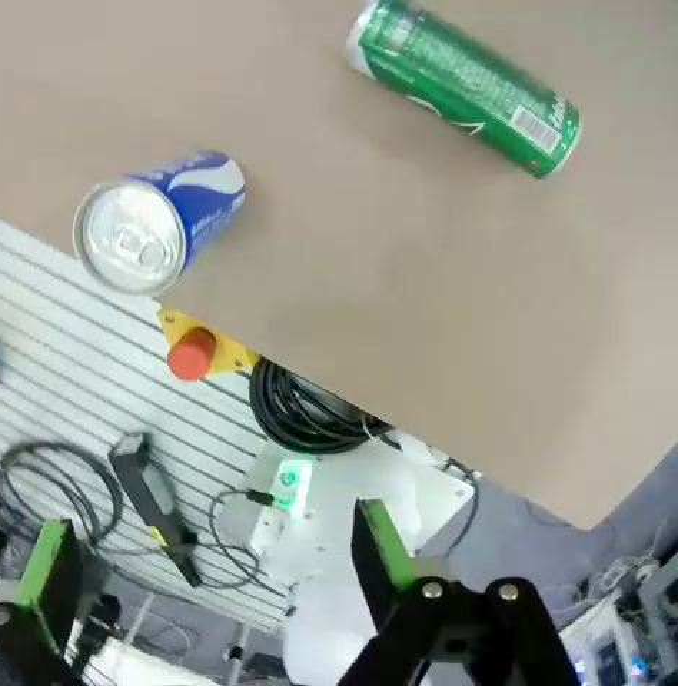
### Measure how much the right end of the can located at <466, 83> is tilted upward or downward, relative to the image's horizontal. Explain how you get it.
Ends: right <571, 153>; left <354, 24>
Result: 31° downward

